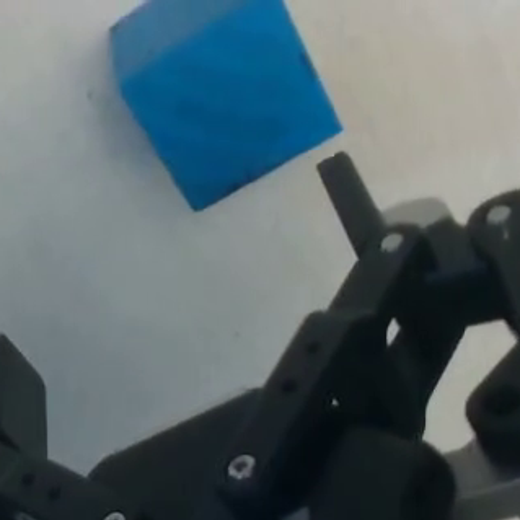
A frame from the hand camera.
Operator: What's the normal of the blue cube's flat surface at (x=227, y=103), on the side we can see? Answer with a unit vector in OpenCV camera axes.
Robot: x=0.11, y=0.50, z=-0.86
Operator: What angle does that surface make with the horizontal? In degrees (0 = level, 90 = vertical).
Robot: 4 degrees.
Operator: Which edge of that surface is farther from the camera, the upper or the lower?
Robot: Lower.
